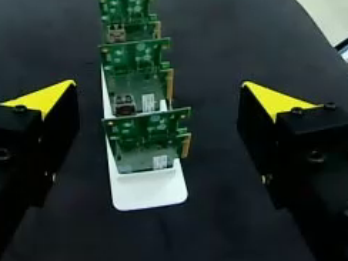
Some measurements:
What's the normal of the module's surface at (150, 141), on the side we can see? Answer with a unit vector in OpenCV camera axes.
[0.23, 0.86, -0.46]

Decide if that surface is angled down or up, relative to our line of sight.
Down

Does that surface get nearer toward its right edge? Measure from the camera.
No

